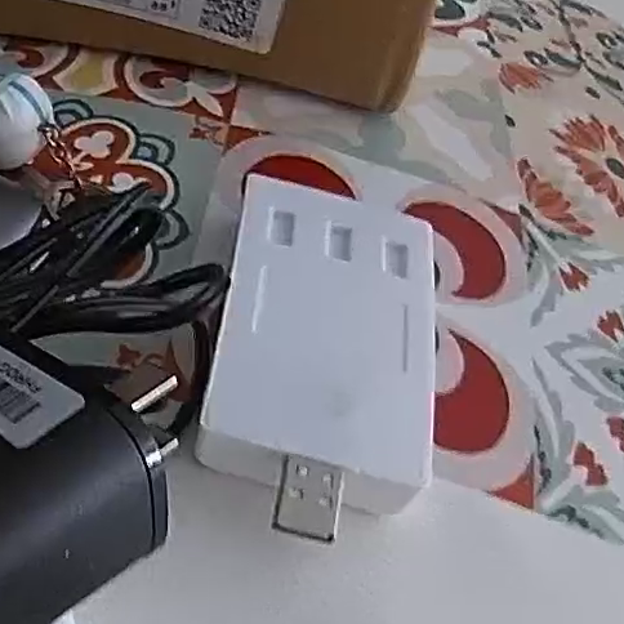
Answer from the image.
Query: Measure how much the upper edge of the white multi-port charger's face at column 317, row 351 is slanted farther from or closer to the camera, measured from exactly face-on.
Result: 37 deg farther
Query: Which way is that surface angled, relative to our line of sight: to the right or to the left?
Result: right
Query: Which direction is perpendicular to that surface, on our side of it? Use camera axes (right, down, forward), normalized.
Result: [0.26, -0.62, -0.74]
